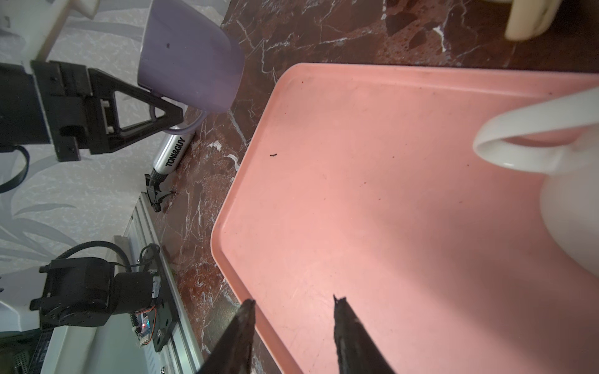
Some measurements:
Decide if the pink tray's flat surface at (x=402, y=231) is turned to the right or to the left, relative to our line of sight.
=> To the left.
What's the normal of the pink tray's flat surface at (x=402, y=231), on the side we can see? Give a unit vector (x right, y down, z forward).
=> (-0.60, -0.24, -0.76)
